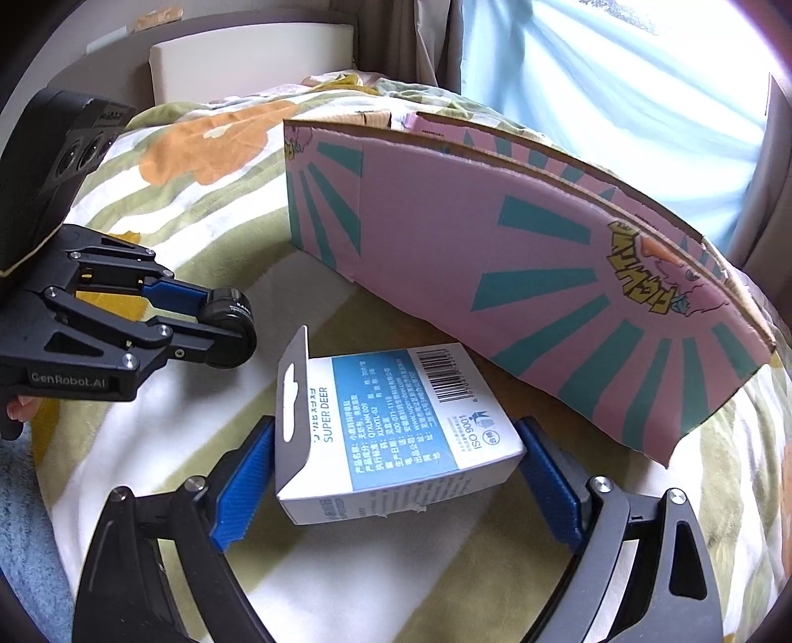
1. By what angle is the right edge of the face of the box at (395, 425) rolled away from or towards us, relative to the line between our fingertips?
2° away
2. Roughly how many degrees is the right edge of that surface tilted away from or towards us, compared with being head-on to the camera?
3° away
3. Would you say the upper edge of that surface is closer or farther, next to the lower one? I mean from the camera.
Farther
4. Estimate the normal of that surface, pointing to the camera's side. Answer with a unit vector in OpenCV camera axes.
(0.05, -0.83, -0.55)
